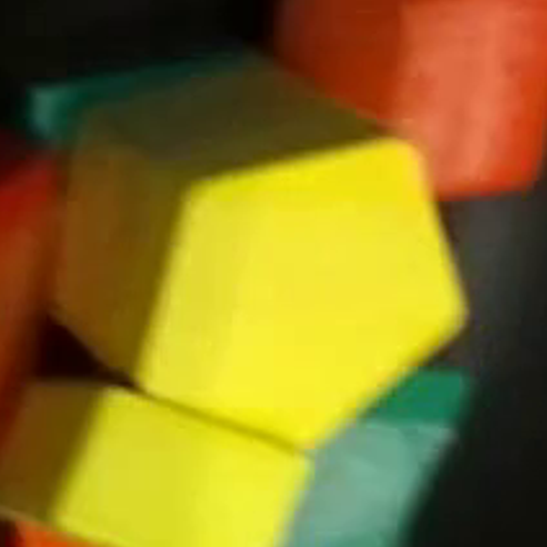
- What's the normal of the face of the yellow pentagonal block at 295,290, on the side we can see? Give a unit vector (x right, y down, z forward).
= [0.39, 0.28, -0.88]
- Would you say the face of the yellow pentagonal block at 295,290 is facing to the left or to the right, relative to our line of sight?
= right
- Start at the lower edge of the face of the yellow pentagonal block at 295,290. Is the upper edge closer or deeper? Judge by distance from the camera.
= closer
